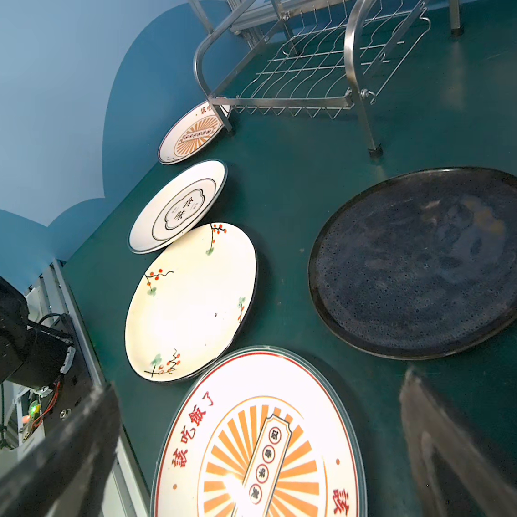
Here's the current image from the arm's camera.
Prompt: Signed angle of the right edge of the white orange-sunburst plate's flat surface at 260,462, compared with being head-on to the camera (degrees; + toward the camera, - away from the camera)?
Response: 28

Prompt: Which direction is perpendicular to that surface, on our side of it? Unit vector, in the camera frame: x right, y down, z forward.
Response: x=-0.48, y=-0.53, z=-0.70

